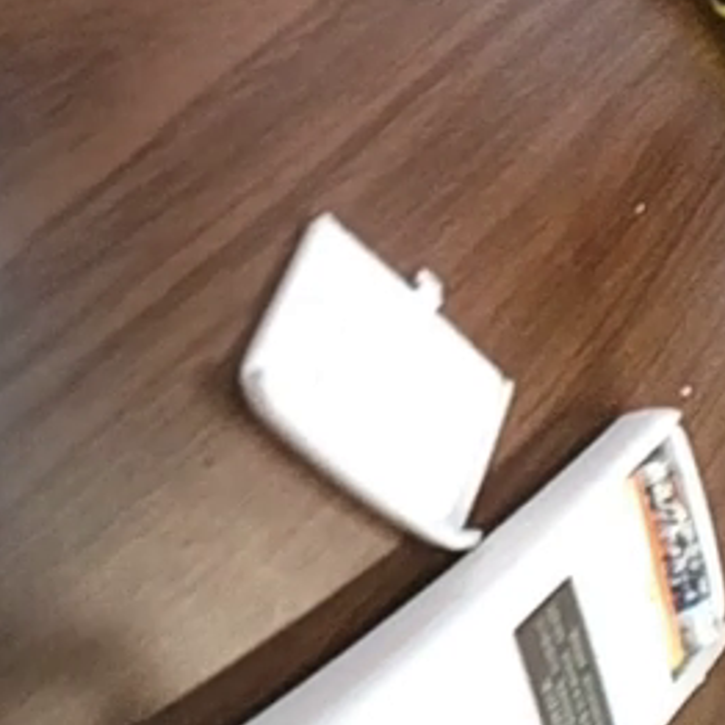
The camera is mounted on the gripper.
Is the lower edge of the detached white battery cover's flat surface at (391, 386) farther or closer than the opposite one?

Closer.

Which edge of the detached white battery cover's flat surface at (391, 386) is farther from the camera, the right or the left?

The right edge.

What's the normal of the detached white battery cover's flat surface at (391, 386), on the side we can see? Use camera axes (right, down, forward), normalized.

x=0.66, y=-0.14, z=-0.74

